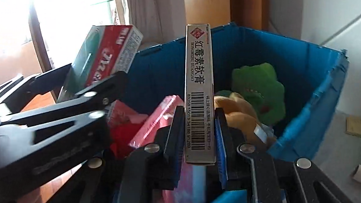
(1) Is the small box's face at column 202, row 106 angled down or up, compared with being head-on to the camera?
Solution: Up
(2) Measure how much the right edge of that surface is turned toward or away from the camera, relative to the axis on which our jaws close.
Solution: 0°
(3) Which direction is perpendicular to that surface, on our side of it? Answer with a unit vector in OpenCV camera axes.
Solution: (-0.07, -0.25, -0.97)
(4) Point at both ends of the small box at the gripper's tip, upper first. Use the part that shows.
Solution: column 199, row 24 and column 200, row 165
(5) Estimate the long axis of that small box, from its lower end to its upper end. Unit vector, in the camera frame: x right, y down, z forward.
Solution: (0.03, -0.97, 0.25)
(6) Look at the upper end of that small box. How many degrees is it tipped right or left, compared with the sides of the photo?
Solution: 1° left
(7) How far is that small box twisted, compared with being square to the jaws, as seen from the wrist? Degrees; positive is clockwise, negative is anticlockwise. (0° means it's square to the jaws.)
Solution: -1
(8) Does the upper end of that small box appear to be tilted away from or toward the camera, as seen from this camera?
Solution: Away from the camera
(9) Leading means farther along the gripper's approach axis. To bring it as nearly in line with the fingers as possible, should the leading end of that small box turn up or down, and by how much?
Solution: Turn it 49° down
